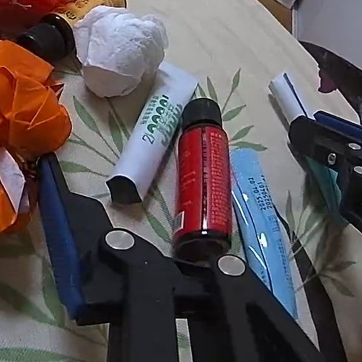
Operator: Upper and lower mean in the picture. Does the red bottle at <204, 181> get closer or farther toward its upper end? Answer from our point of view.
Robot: farther
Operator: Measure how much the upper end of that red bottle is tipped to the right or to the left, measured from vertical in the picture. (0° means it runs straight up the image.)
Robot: to the left by 1°
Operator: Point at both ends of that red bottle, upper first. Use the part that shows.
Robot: <199, 98> and <202, 265>
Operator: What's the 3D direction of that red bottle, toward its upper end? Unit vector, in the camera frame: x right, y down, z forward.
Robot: x=-0.01, y=-0.83, z=0.55
